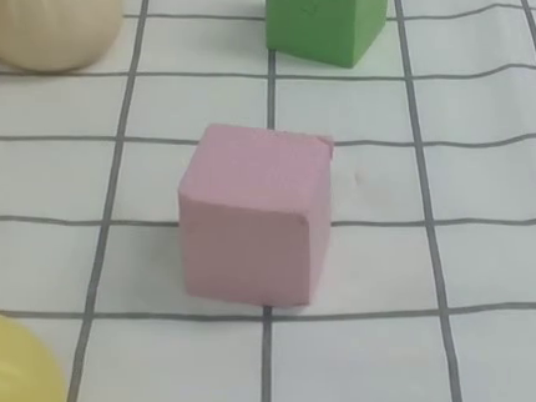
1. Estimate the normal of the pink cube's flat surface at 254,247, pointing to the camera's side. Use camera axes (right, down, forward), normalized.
x=-0.19, y=0.59, z=-0.79
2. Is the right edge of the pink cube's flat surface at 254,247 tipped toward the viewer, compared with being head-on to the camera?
yes
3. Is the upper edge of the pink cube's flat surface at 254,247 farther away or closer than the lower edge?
closer
